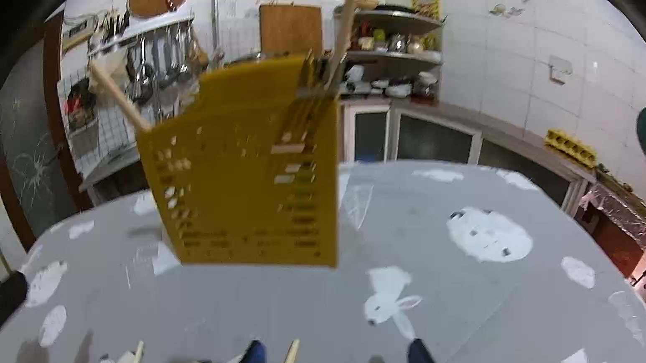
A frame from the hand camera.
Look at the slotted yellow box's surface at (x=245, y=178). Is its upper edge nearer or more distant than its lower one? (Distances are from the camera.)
nearer
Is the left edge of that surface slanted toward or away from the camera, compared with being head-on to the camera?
away from the camera
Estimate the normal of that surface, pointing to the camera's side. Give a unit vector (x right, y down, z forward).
x=-0.07, y=0.39, z=-0.92
